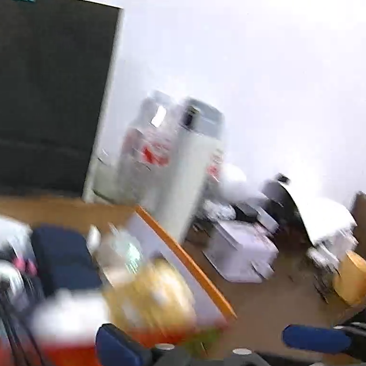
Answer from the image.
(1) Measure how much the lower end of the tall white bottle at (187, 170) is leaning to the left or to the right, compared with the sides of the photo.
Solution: 18° to the left.
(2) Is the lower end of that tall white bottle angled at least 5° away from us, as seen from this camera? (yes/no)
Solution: Yes.
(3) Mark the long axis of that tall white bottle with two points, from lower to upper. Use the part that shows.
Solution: (164, 237) and (207, 103)
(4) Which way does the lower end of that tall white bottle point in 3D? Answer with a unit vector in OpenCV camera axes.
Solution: [-0.33, 0.91, 0.27]
